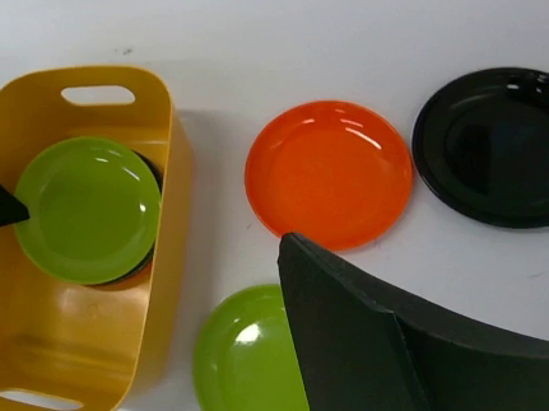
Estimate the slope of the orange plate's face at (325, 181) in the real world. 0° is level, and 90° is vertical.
1°
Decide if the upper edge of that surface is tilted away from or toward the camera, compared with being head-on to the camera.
away from the camera
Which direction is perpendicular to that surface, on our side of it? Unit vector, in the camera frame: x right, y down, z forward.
(-0.12, -0.26, -0.96)
